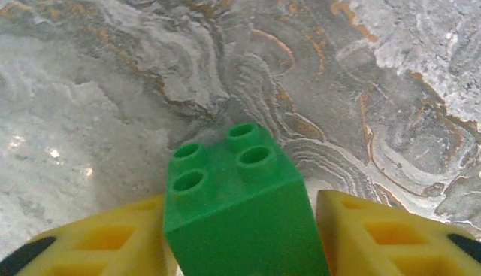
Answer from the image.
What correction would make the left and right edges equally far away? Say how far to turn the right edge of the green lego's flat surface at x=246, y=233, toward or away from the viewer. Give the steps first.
Normal (right, down, forward): (0.14, 0.36, -0.92)
Result: Turn it 12 degrees toward the viewer
